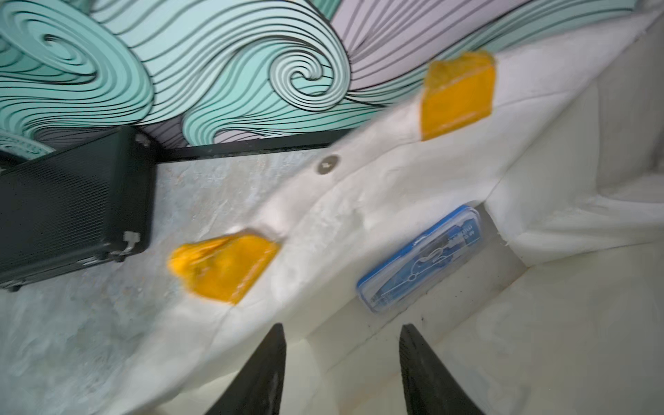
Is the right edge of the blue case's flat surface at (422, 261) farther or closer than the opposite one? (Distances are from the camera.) Farther
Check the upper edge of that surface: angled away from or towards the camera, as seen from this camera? Towards
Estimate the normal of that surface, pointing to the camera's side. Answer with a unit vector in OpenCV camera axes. (0.23, 0.37, -0.90)
